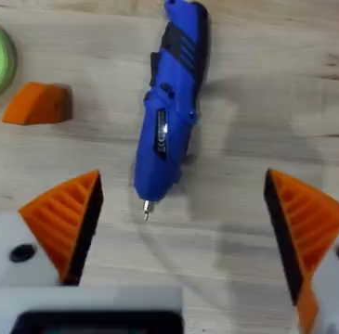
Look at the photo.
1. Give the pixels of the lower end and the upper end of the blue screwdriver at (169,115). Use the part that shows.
(144,219) and (195,2)
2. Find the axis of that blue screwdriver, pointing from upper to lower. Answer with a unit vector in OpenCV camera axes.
x=-0.23, y=0.97, z=0.10
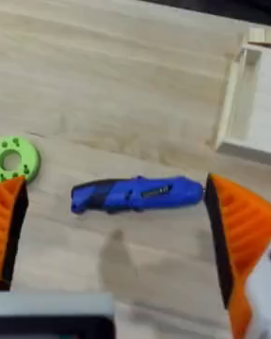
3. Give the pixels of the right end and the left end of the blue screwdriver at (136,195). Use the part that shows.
(204,192) and (71,197)
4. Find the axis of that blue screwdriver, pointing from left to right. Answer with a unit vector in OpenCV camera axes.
x=1.00, y=-0.04, z=0.02
